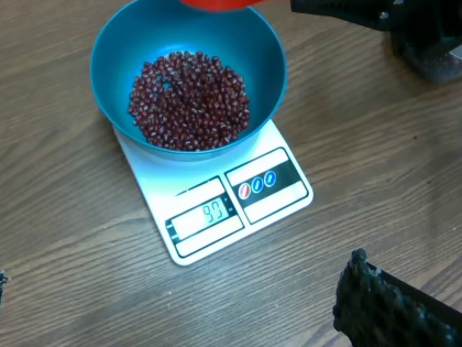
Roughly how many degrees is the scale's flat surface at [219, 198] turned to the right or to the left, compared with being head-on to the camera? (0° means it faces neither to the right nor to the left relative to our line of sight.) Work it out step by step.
Normal (right, down, forward): [0.18, -0.22, -0.96]
Result: 9° right
